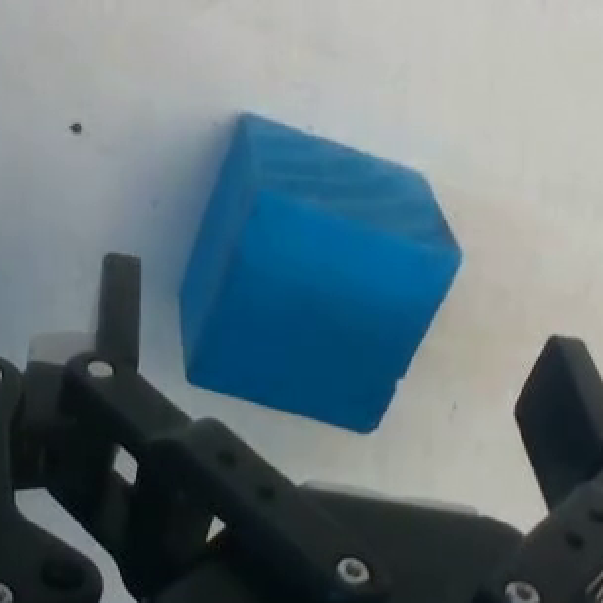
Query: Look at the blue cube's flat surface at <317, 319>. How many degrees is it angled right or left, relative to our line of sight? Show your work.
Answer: Normal (right, down, forward): x=0.06, y=0.46, z=-0.89
Result: 5 deg right
